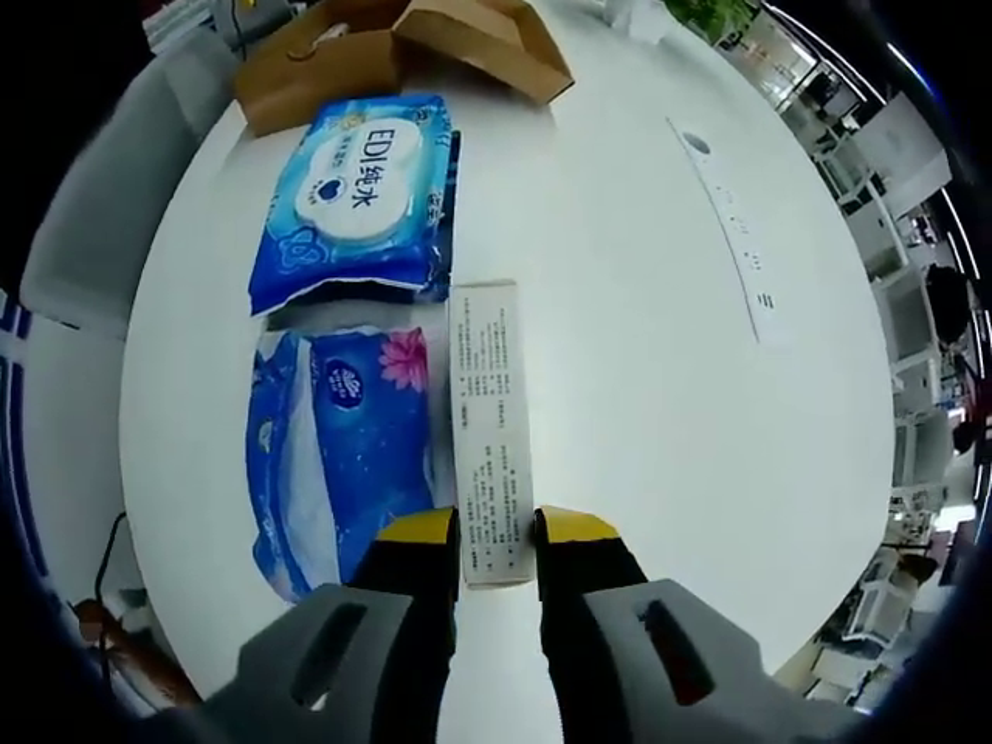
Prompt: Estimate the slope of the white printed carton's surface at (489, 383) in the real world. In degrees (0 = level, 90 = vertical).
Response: 7 degrees

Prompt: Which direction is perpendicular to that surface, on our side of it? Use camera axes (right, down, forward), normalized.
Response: (0.01, -0.14, -0.99)

